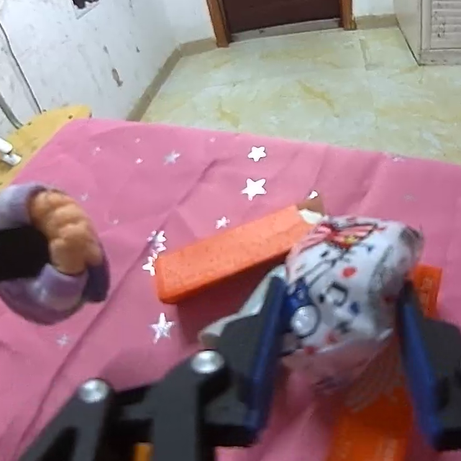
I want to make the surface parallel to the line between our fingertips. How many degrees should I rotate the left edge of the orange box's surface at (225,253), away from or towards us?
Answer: turn it 6° towards us
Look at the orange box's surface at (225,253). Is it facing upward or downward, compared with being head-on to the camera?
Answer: up
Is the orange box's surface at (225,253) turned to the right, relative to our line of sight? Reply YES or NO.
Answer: NO
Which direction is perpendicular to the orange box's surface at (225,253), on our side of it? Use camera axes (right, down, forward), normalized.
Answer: [-0.31, -0.62, -0.72]
